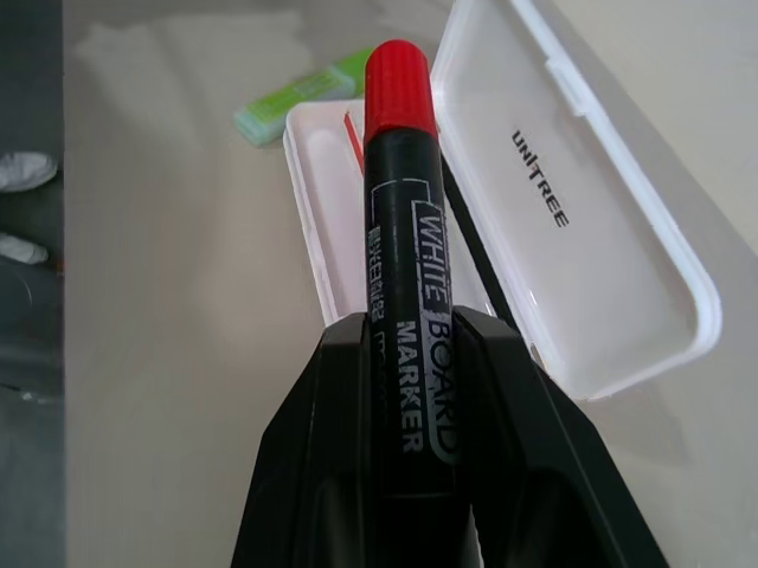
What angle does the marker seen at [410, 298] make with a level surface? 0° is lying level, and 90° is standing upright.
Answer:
2°
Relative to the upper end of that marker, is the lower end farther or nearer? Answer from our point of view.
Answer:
nearer
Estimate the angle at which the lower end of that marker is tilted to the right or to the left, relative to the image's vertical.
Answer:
right by 3°
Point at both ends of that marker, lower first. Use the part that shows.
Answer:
[421, 566] and [398, 40]
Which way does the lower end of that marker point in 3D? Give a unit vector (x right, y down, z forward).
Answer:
x=0.01, y=0.89, z=-0.45
